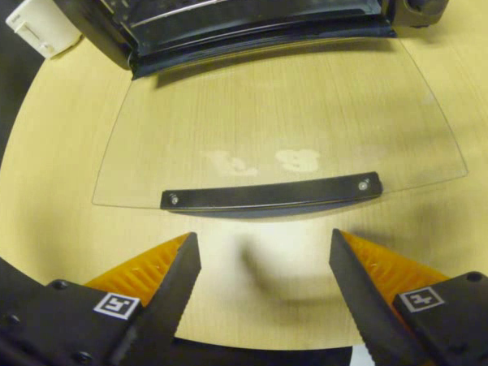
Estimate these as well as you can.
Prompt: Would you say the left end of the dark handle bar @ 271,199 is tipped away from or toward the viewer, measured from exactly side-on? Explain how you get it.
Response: Ends: left 160,204; right 382,186
Axis, right to left (right, down, forward): [-0.90, 0.10, 0.42]
Result: away

